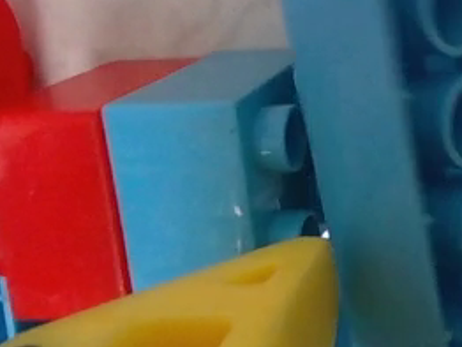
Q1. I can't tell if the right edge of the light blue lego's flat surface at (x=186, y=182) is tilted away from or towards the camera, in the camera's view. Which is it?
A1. Towards

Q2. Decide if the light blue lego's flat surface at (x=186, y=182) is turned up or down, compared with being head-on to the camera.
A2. Down

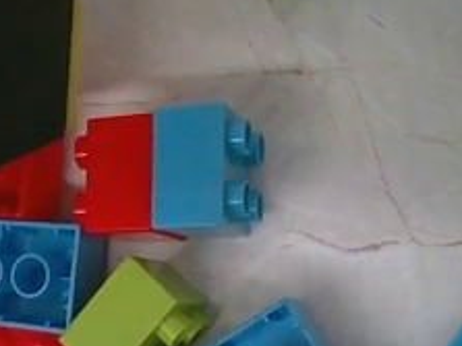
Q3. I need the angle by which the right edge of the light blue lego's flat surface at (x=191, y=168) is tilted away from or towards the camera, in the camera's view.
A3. Towards by 17 deg

